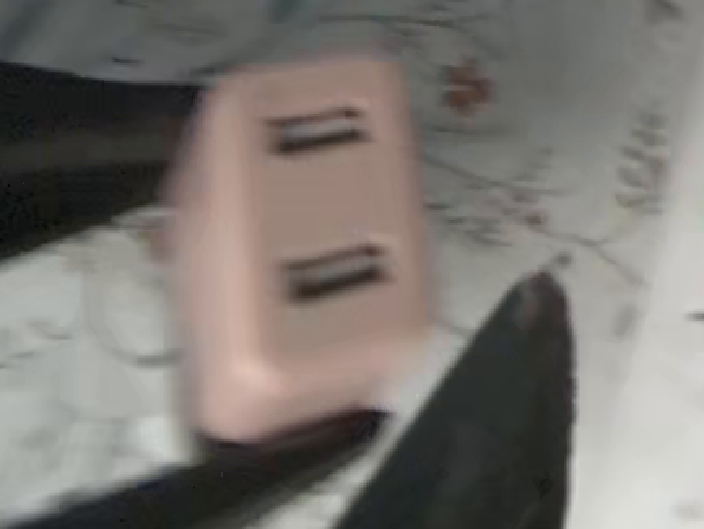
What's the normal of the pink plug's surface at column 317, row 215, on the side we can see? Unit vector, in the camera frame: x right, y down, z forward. (0.22, -0.27, -0.94)
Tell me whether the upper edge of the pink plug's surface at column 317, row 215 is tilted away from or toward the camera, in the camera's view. Away from the camera
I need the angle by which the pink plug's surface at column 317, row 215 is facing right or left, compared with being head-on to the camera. Right by 12 degrees
